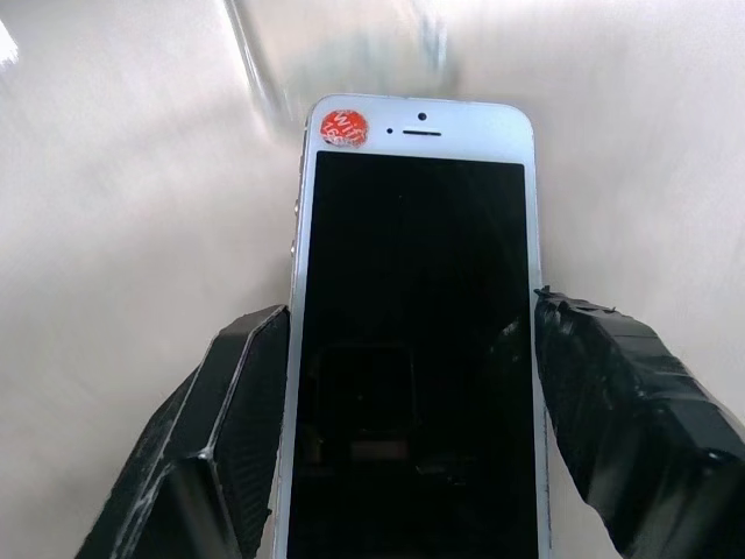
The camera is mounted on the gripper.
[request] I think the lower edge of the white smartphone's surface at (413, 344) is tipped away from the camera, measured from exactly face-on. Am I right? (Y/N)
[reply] N
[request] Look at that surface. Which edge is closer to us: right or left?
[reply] left
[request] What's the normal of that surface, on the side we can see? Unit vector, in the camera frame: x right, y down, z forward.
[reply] x=0.08, y=-0.28, z=-0.96
